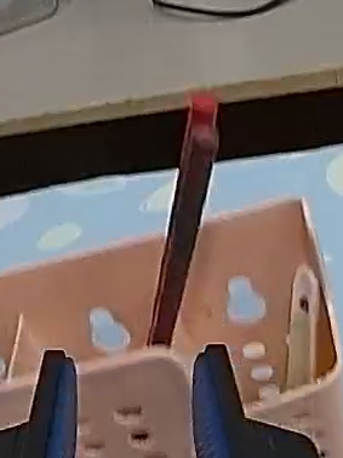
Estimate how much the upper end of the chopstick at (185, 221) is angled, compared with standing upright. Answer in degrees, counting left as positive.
-26

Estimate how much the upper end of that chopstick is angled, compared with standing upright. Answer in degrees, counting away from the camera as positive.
-7

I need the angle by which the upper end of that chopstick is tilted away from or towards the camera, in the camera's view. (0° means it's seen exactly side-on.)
Towards by 38°

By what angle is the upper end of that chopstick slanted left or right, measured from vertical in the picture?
Right by 12°

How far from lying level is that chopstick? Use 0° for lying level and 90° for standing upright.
63°

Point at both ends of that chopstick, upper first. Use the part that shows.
(210, 94) and (158, 347)

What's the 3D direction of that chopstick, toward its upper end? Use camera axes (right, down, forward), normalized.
x=0.15, y=-0.78, z=-0.60

